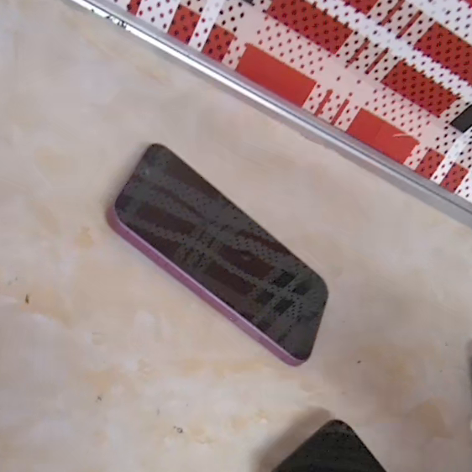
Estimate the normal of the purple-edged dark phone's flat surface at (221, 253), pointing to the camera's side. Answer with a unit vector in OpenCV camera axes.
x=0.54, y=-0.53, z=-0.65

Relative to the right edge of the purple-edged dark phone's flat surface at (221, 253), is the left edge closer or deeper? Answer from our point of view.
closer

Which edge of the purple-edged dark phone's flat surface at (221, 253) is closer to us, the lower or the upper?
lower

